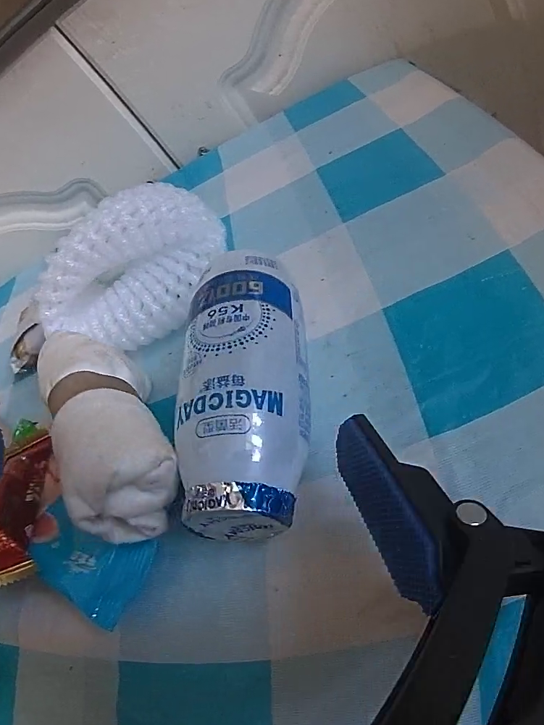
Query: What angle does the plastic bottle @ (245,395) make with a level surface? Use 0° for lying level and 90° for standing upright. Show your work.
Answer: Ends: upper (246,250); lower (238,539)
Axis, lower to upper (right, down, forward): [-0.02, -0.87, 0.50]
Up: [-0.43, -0.52, -0.74]
Result: 5°
